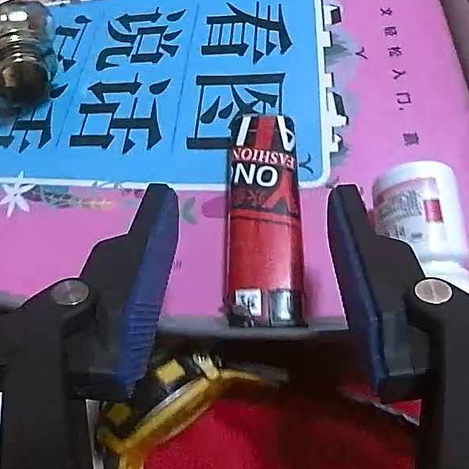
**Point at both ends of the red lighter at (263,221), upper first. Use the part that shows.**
(261,114) and (264,327)

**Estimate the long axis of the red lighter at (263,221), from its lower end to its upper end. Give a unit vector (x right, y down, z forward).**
x=0.02, y=-0.91, z=0.41

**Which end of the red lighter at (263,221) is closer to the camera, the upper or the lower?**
lower

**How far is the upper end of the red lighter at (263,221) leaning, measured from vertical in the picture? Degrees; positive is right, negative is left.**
-1

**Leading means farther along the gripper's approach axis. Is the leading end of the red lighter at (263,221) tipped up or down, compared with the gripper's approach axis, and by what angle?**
up by 32 deg

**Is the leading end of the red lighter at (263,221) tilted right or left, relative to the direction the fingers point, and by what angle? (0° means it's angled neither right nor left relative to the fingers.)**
0 deg

